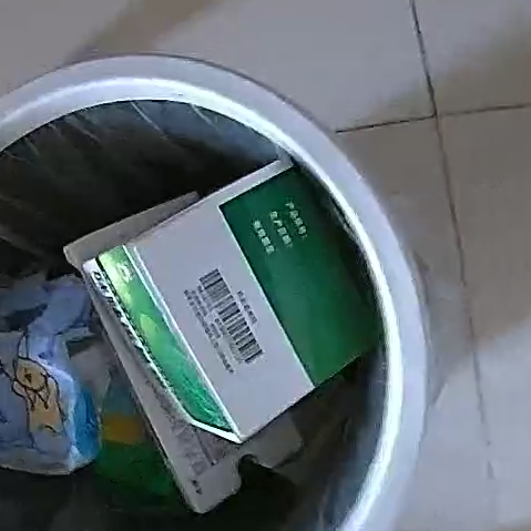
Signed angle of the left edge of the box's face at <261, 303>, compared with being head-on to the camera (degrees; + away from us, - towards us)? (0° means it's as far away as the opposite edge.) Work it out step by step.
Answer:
Normal (right, down, forward): [0.34, -0.11, -0.94]
Result: -19
